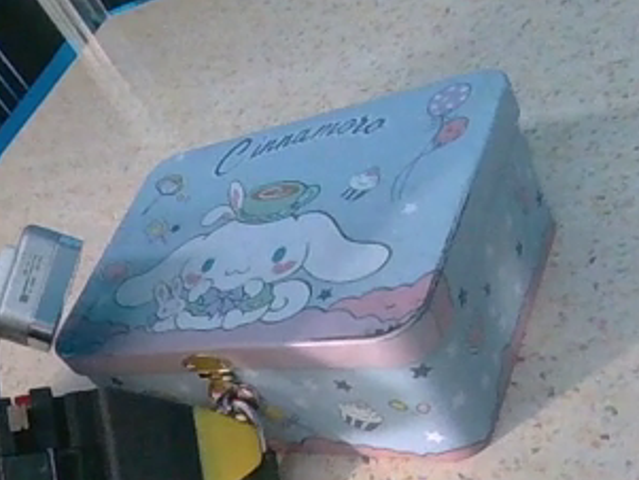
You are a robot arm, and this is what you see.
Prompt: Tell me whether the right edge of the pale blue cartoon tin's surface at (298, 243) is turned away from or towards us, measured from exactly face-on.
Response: towards

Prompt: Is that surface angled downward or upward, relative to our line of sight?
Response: up

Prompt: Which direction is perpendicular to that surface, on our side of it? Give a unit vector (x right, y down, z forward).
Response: (-0.43, -0.69, -0.58)

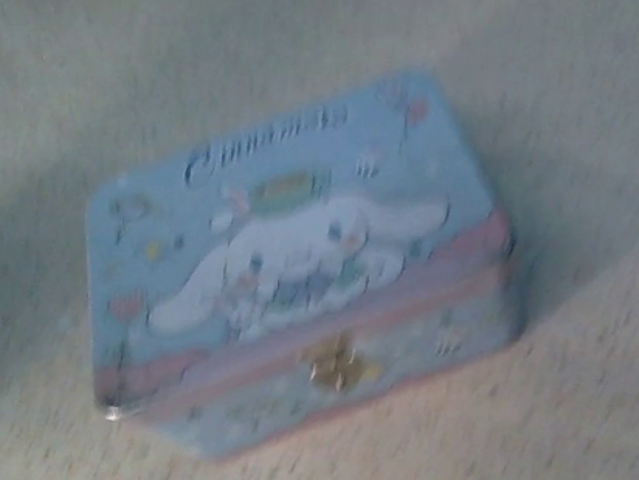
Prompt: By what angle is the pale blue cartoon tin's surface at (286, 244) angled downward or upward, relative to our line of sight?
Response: up by 38 degrees

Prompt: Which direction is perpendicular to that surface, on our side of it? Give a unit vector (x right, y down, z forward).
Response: (-0.34, -0.58, -0.74)

